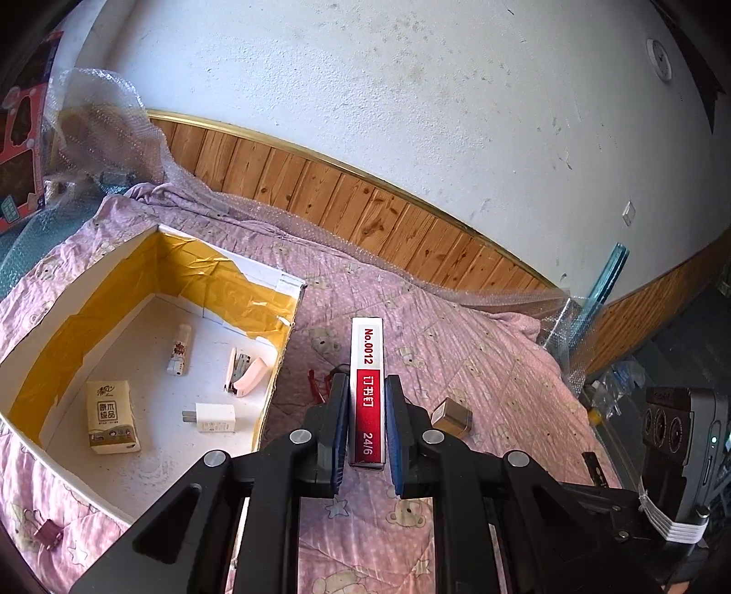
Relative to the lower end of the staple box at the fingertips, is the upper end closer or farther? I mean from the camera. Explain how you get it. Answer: Ends: upper (365,316); lower (369,469)
Axis, lower to upper (right, down, forward): [-0.02, -0.81, 0.59]
Result: Farther
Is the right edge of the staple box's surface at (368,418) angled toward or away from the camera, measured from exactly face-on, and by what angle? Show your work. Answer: Normal (right, down, forward): [-0.14, -0.55, -0.82]
Result: 8° toward the camera
